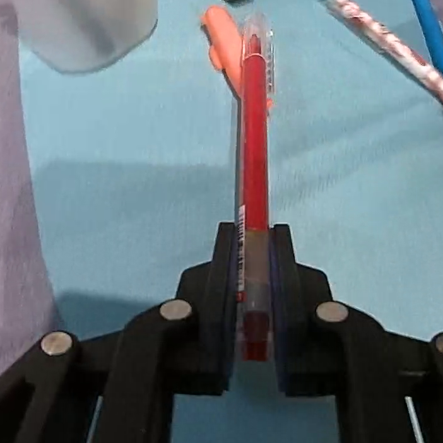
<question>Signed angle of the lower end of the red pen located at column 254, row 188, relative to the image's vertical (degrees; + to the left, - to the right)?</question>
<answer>0</answer>
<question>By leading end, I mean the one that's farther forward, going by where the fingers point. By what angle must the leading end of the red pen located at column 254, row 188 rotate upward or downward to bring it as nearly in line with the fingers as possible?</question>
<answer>Turn it down by 42 deg.</answer>
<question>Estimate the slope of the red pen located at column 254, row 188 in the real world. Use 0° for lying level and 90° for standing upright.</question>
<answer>2 deg.</answer>
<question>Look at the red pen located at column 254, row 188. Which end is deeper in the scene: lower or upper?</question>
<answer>Upper.</answer>
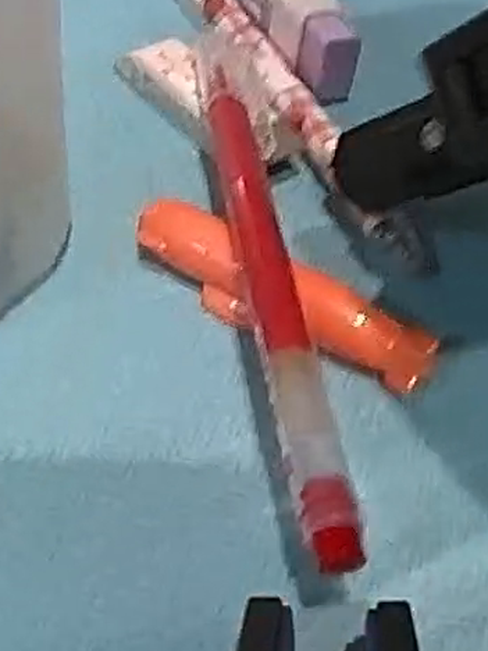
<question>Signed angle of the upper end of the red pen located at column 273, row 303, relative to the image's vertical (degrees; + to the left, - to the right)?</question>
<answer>14</answer>
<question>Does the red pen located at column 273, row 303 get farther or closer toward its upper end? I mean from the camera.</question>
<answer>Farther.</answer>
